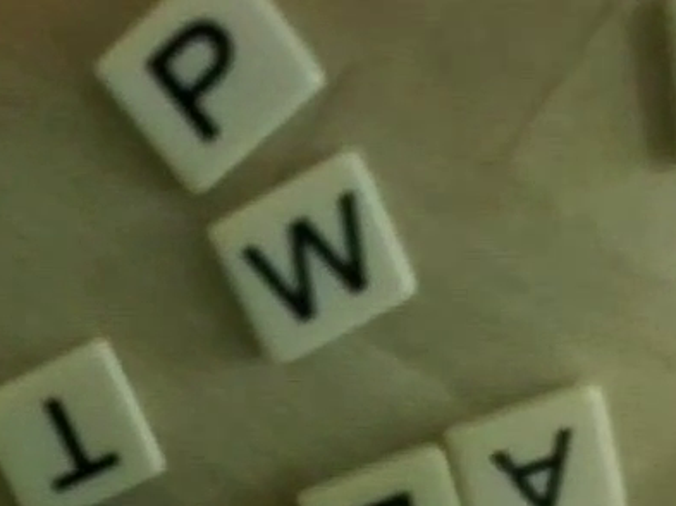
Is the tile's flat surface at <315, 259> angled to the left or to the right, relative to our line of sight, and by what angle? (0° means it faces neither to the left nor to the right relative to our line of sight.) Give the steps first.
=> Normal (right, down, forward): (0.20, 0.12, -0.97)
Result: 11 degrees right
